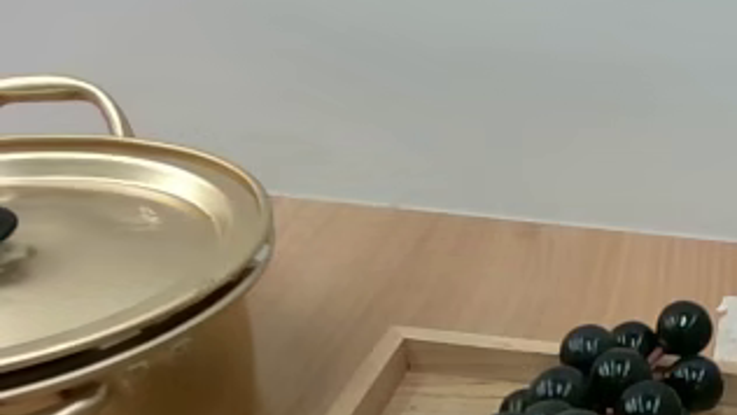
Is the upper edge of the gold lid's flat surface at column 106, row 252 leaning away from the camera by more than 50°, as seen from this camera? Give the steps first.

Normal (right, down, forward): (-0.06, -0.92, -0.38)
Result: Yes.

